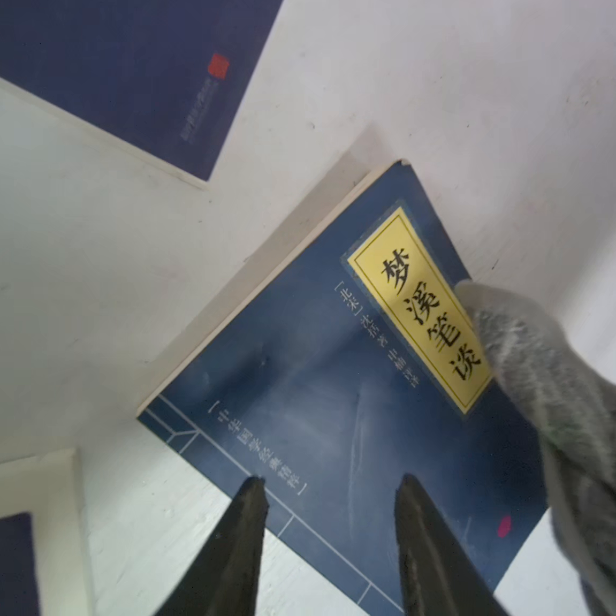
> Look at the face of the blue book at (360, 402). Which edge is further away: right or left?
Right
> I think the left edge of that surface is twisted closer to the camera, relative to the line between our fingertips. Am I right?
Yes
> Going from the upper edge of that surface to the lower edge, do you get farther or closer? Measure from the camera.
Farther
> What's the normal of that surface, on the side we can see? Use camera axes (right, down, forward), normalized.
[0.30, 0.13, -0.95]
